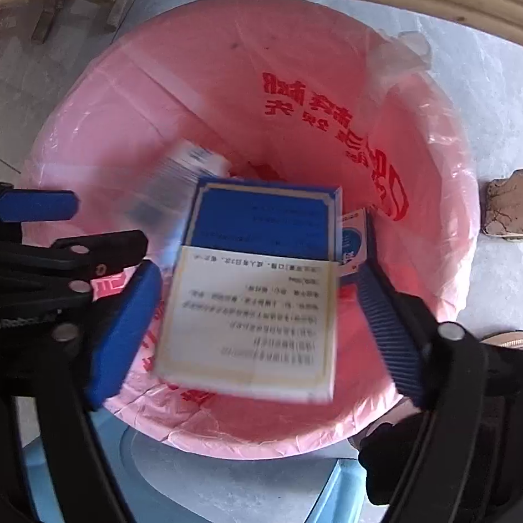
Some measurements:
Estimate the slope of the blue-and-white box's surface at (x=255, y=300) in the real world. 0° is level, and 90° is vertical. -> 20°.
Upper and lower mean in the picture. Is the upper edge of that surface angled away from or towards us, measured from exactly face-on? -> Away.
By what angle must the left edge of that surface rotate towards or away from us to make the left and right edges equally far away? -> Turn it 8° towards us.
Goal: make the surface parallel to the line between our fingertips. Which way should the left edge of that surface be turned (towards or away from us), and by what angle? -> Turn it 7° towards us.
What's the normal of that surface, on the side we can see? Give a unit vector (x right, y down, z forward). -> x=-0.11, y=-0.26, z=-0.96
